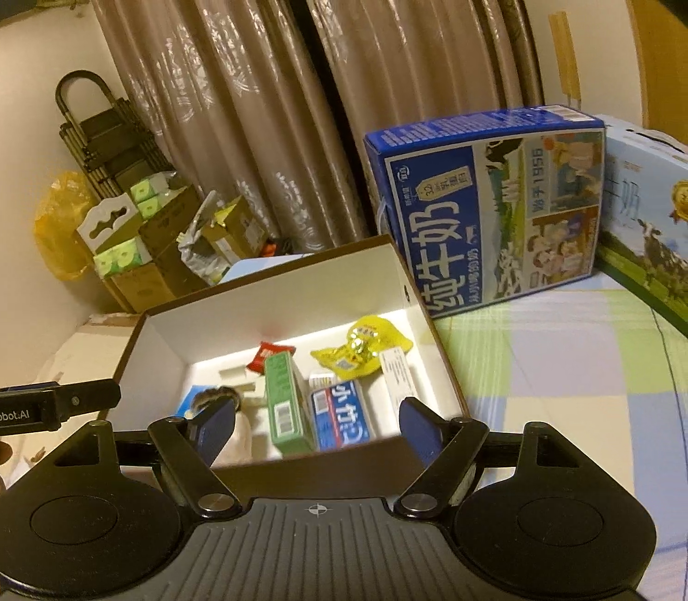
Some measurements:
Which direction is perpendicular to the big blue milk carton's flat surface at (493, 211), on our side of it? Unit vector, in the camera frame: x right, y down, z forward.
[0.08, 0.62, -0.78]

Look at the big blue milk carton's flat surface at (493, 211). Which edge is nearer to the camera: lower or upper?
The upper edge.

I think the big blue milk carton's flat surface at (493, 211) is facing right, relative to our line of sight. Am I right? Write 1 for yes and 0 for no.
1

